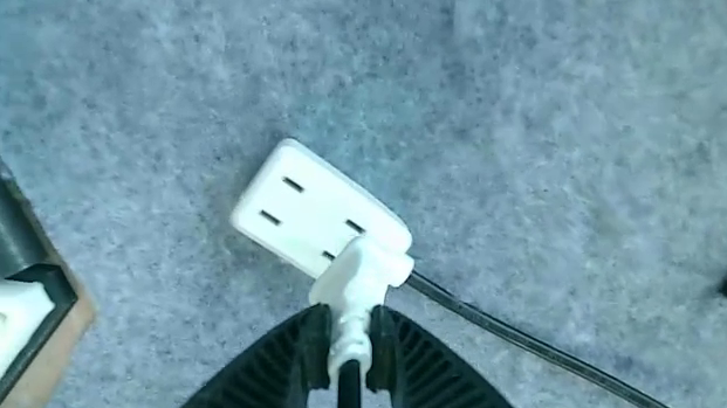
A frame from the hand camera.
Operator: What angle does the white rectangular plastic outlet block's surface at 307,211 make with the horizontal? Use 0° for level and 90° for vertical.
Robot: 4 deg.
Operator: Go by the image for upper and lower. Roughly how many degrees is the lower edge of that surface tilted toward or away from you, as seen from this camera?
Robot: 13 deg away from me.
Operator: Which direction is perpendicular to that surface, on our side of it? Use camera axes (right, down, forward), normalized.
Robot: (-0.06, 0.21, -0.98)
